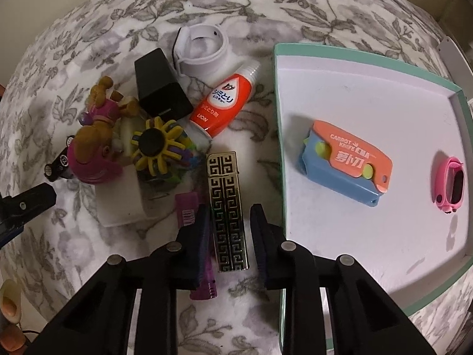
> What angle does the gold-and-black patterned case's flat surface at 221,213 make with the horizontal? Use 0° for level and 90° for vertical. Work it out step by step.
Normal (right, down, forward): [-0.03, -0.13, -0.99]
Up: [-0.07, -0.13, -0.99]
Result: 3 deg.
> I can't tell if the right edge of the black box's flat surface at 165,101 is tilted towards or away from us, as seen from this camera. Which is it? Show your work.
Normal (right, down, forward): [0.42, 0.87, -0.27]
Result: Away.
